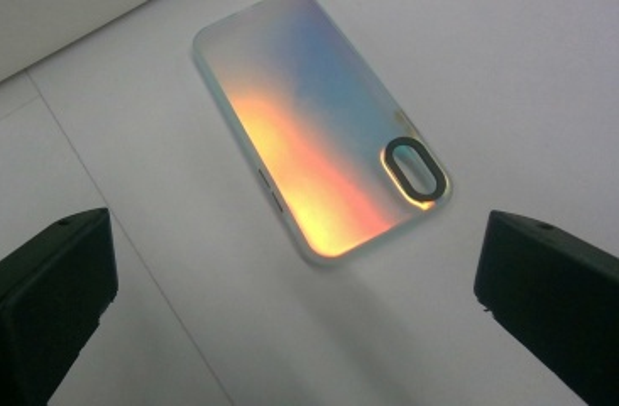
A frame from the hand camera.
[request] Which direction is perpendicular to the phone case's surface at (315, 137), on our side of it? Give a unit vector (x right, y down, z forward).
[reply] x=0.07, y=-0.35, z=-0.93
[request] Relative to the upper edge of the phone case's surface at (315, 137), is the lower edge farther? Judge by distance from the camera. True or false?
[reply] False.
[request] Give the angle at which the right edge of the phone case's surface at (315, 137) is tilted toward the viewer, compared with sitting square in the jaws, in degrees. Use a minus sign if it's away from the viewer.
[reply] 4
